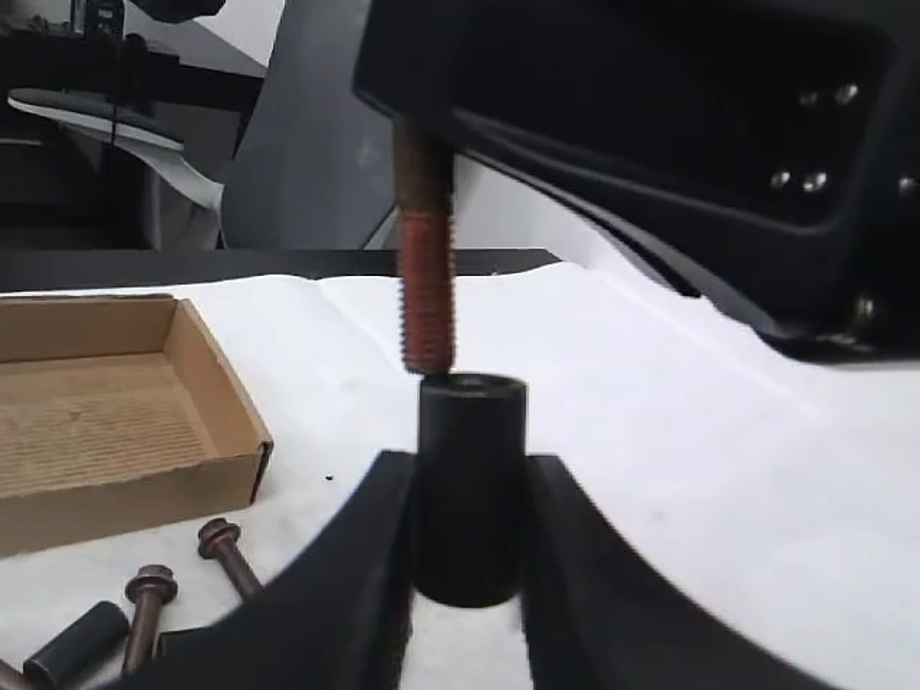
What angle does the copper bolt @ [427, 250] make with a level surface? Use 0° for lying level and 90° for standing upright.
65 degrees

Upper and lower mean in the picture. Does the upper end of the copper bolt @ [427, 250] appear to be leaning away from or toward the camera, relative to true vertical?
Away

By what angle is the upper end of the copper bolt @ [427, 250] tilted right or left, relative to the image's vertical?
Left by 1 degree

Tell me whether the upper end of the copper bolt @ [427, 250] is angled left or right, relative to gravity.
Left

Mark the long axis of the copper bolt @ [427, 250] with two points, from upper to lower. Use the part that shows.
[424, 122] and [429, 374]

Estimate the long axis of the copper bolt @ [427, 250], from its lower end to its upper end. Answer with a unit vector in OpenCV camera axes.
[-0.01, -0.98, -0.18]

